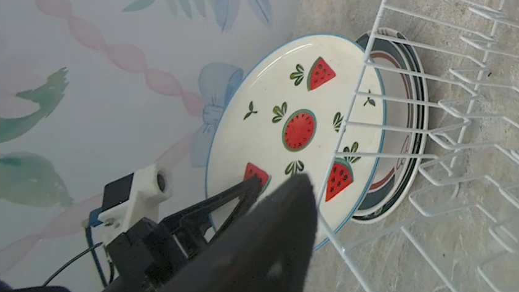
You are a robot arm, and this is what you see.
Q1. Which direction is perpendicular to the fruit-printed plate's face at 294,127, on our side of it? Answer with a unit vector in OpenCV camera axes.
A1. (-0.67, -0.14, -0.73)

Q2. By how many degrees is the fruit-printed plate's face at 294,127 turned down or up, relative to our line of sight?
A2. Up by 12 deg

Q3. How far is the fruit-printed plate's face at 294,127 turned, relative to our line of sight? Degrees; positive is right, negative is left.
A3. -40

